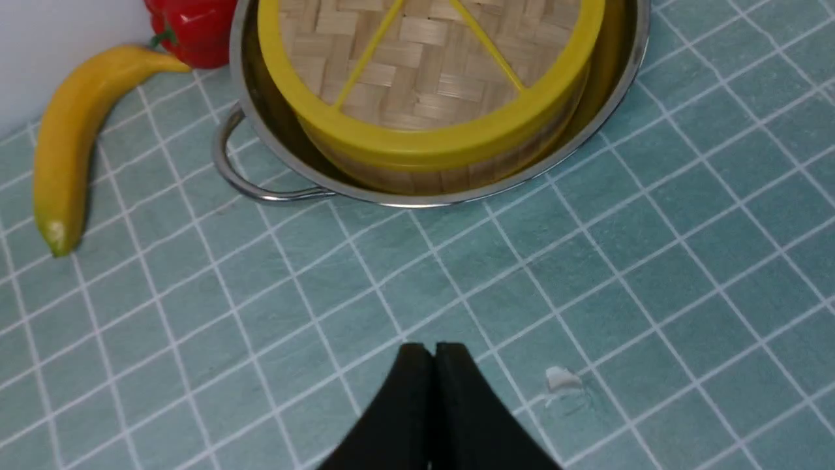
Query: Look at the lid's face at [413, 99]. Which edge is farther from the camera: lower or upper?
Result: Upper.
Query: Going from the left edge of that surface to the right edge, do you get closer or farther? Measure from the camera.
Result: Closer.
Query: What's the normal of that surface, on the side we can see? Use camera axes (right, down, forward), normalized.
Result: [-0.22, -0.12, -0.97]
